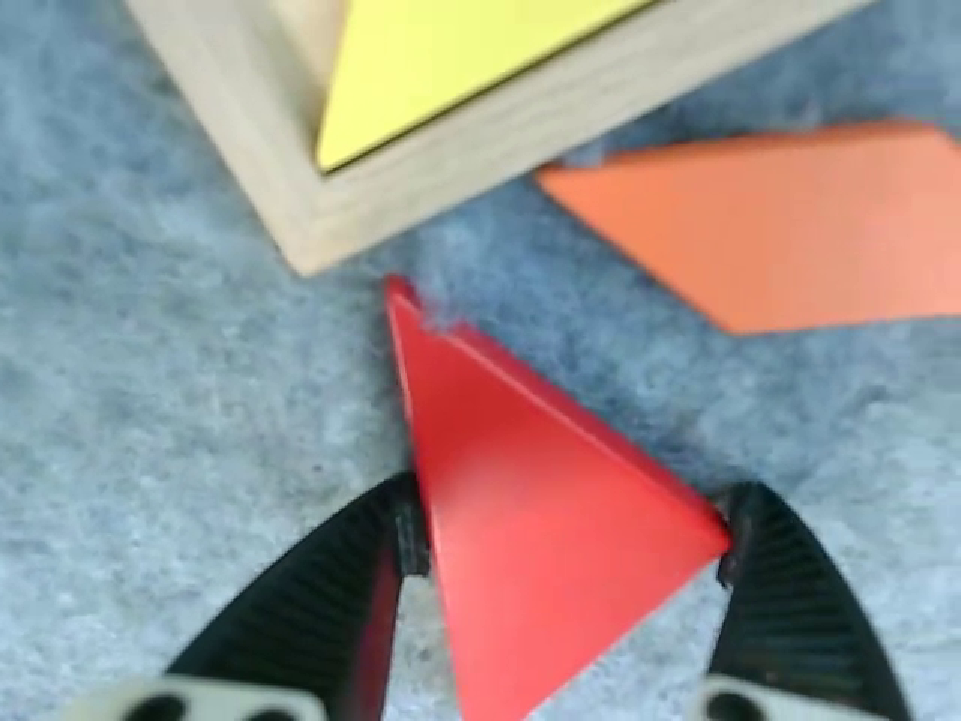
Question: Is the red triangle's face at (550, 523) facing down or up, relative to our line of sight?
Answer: down

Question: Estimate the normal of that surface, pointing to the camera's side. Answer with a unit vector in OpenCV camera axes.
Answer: [-0.08, 0.41, -0.91]

